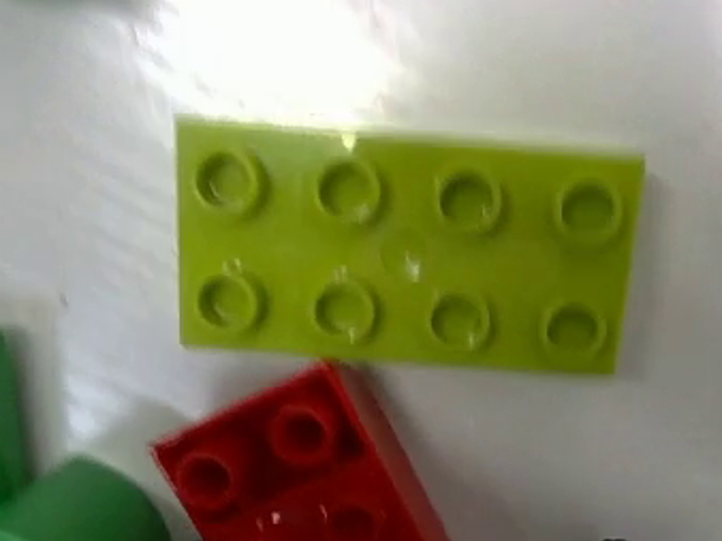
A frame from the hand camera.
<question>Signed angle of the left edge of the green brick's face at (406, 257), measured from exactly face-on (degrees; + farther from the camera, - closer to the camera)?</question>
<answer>4</answer>
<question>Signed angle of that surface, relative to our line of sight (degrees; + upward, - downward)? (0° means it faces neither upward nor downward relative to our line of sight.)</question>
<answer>-6</answer>
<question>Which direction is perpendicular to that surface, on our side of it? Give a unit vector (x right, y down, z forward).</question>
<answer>x=-0.11, y=0.12, z=-0.99</answer>
